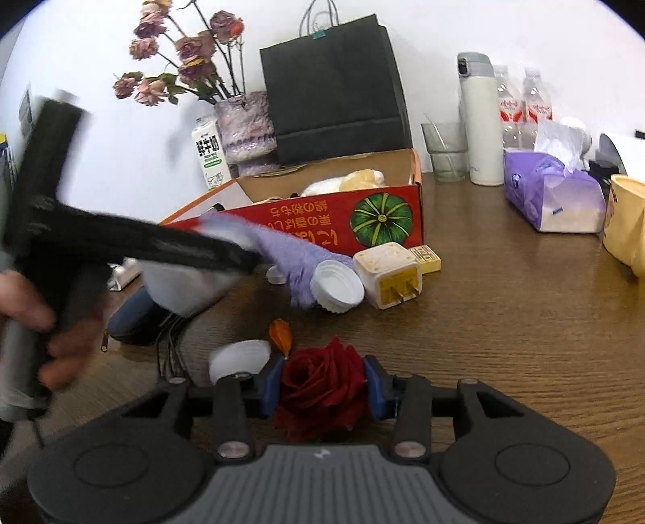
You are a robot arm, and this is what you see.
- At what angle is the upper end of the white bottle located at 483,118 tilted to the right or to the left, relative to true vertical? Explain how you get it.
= Ends: upper 473,52; lower 486,185
Axis, lower to upper (right, down, forward): [-0.22, -0.85, -0.48]
Up: [-0.21, -0.87, -0.45]
Result: 1° right
